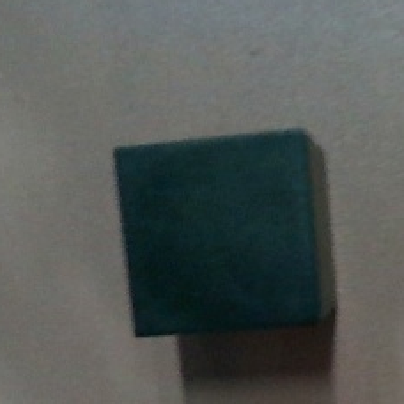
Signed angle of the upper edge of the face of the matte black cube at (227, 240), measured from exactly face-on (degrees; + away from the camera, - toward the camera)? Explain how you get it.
Normal (right, down, forward): (-0.27, 0.00, -0.96)
Result: -3
